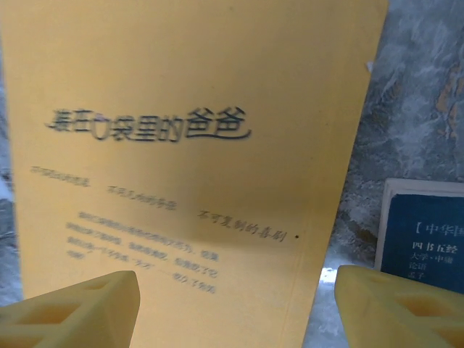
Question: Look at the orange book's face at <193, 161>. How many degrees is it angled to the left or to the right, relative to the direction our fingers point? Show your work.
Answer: Normal (right, down, forward): x=-0.33, y=0.23, z=-0.91
Fingers: x=0.01, y=-0.44, z=0.90
Result: 19 deg to the left.

